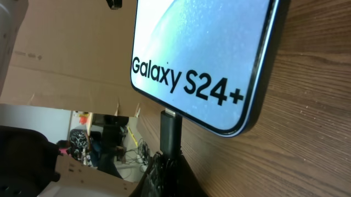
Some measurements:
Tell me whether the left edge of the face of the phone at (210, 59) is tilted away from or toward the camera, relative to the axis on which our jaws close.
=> Away from the camera.
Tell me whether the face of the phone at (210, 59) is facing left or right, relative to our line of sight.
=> Left.
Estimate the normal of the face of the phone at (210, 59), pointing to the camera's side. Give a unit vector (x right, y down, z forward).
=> x=-0.74, y=0.00, z=-0.67
